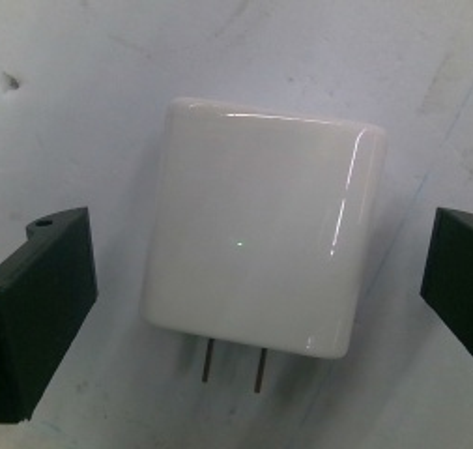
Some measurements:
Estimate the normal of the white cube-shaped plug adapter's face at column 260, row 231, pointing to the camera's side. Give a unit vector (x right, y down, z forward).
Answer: x=-0.08, y=0.07, z=-0.99
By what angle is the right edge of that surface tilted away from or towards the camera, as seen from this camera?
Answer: towards by 1 degree
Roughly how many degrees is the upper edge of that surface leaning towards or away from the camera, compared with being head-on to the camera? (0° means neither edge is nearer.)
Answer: towards by 5 degrees
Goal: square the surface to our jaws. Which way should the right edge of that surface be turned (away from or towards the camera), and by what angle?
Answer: turn it away from the camera by 6 degrees
